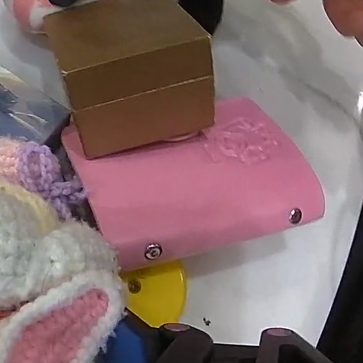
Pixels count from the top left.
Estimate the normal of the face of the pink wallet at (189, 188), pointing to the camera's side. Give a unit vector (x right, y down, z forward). [0.18, -0.70, -0.69]
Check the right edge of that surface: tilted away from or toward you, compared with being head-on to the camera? Away
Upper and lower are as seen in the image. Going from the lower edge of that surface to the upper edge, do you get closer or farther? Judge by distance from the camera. Farther
